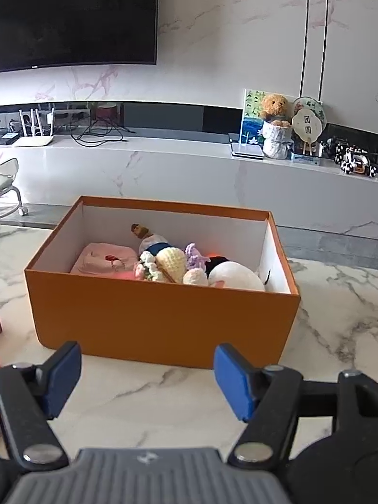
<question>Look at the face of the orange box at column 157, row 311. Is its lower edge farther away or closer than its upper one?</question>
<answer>farther away</answer>
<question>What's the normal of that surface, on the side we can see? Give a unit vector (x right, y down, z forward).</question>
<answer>x=-0.04, y=0.50, z=-0.86</answer>
